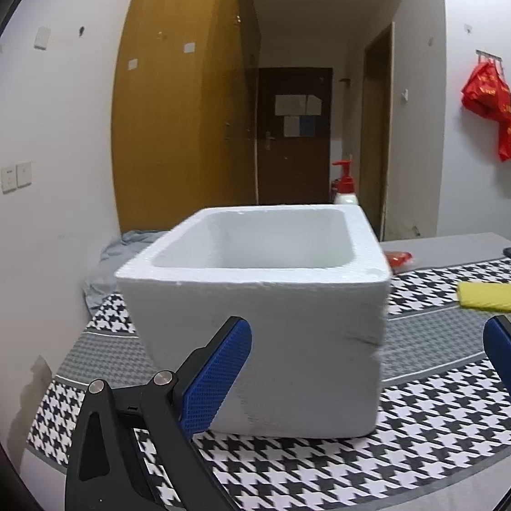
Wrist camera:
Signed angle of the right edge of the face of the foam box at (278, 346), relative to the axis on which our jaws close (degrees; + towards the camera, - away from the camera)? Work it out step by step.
Normal (right, down, forward): x=-0.22, y=0.40, z=-0.89
Line between the fingertips: x=0.93, y=0.02, z=-0.37
Result: -8
